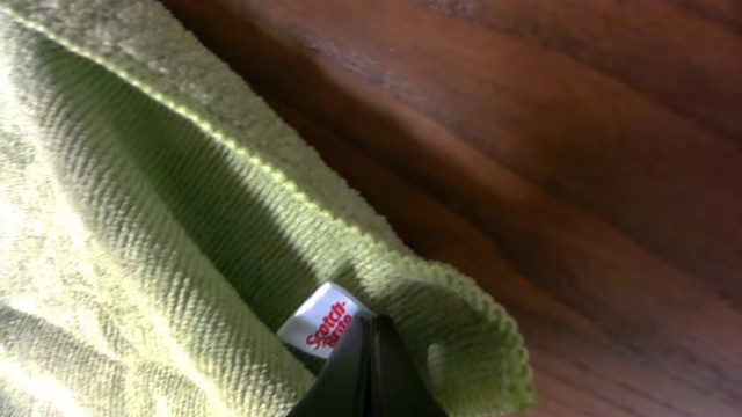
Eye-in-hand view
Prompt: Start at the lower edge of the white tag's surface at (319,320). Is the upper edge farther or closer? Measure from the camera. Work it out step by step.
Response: Normal (right, down, forward): (-0.24, 0.23, -0.94)
Result: Closer.

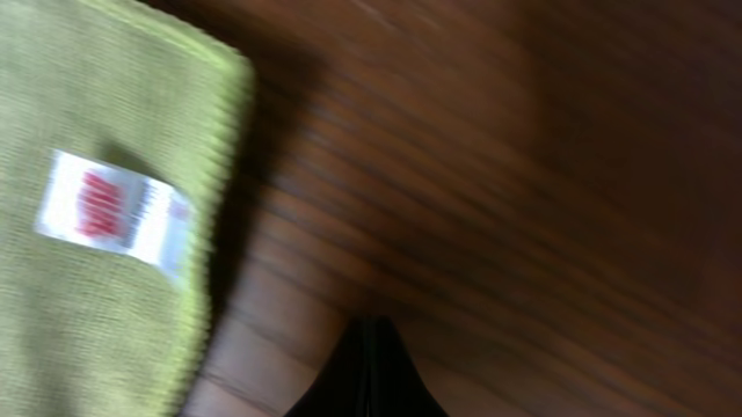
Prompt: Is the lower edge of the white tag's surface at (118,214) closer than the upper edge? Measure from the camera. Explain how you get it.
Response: Normal (right, down, forward): (0.08, 0.11, -0.99)
Result: Nope.

